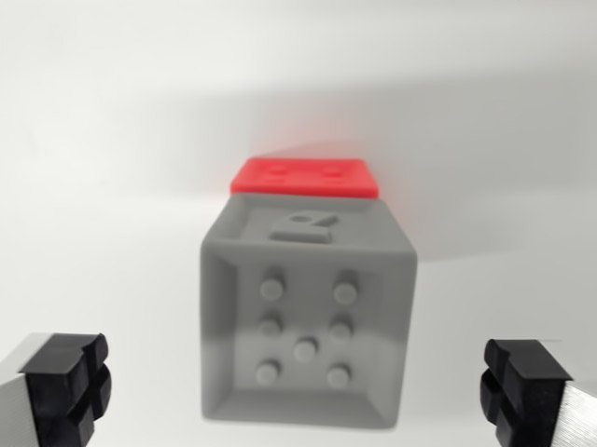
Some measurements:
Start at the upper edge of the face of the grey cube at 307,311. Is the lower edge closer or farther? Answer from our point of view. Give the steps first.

Normal (right, down, forward): (-0.02, 0.28, -0.96)
Result: Farther

